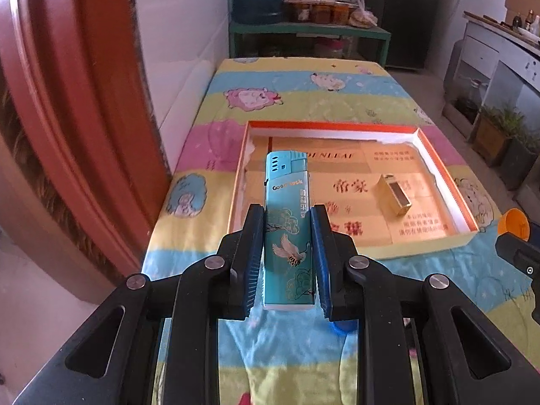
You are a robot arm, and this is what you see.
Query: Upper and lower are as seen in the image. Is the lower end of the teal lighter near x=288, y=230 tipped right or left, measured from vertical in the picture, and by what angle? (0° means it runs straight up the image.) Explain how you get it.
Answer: Ends: lower x=288, y=309; upper x=288, y=150
Result: 0 degrees.
